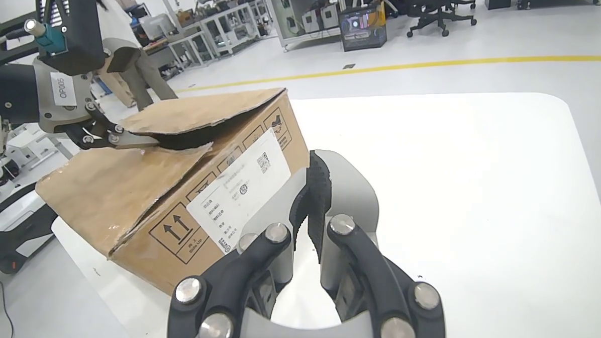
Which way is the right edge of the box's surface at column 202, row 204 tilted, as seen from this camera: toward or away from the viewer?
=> away
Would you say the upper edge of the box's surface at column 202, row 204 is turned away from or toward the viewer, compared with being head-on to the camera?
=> toward
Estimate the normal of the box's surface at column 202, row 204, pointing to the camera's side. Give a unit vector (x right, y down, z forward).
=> [0.79, 0.11, -0.61]
